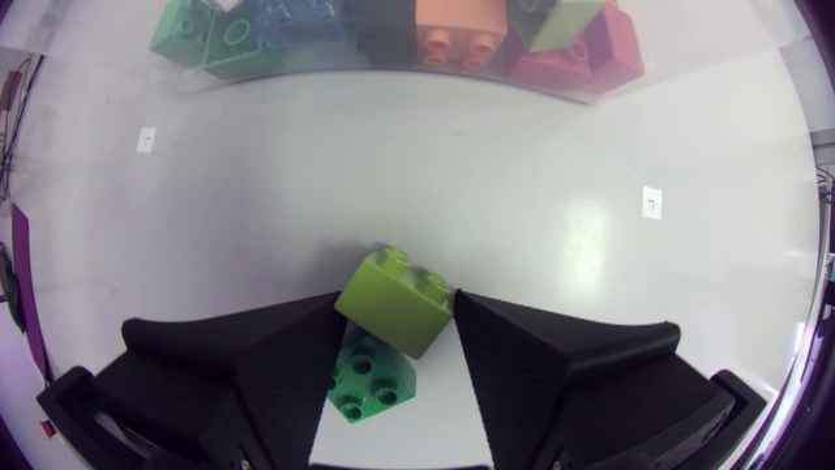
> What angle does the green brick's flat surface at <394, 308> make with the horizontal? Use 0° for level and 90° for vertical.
4°
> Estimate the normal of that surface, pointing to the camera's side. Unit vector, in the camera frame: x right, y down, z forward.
x=0.05, y=0.01, z=-1.00
